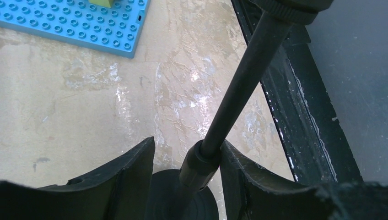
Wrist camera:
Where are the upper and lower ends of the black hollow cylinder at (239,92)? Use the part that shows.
(279,18) and (204,157)
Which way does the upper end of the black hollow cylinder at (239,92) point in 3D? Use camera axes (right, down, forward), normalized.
(0.27, -0.72, -0.64)
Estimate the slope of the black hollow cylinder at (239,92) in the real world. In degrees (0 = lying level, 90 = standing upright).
57 deg
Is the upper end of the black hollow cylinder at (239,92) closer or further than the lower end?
closer
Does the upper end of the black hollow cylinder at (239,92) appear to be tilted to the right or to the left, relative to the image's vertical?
right
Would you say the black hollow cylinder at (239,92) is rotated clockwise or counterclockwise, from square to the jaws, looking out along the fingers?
CW
